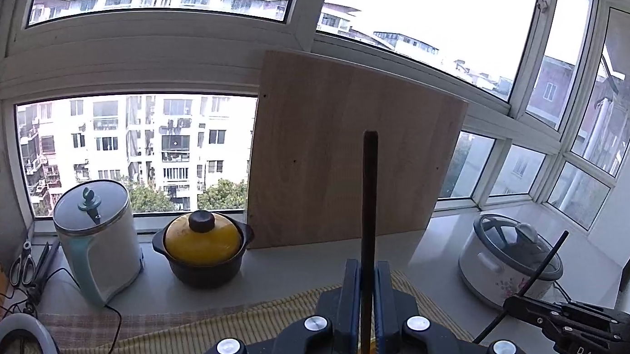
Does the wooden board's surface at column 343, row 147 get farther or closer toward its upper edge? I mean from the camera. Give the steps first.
Normal (right, down, forward): x=0.38, y=0.39, z=-0.84
Result: Closer
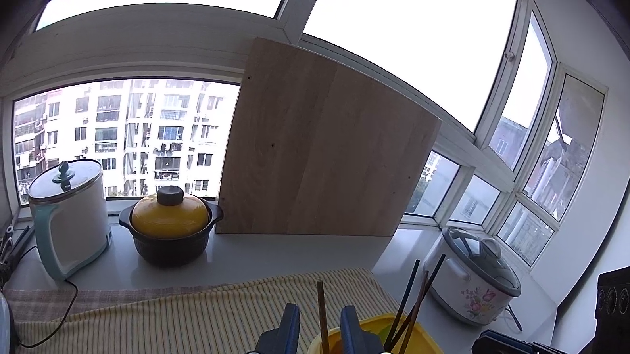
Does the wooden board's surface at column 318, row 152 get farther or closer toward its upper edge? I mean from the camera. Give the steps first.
Normal (right, down, forward): x=0.43, y=0.34, z=-0.83
Result: Closer
